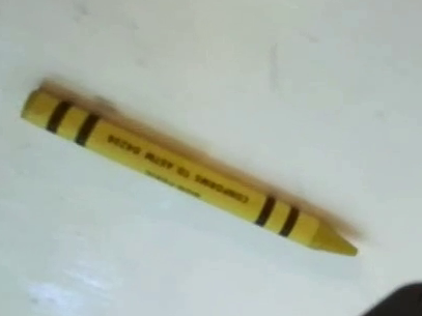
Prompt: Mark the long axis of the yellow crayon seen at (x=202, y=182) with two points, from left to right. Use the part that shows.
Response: (x=26, y=102) and (x=356, y=252)

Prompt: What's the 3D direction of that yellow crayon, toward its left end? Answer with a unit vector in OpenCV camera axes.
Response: [-0.90, -0.44, -0.06]

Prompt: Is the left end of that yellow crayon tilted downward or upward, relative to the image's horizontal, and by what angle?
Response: 24° upward

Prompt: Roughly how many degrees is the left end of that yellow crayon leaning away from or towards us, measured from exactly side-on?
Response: 4° towards us

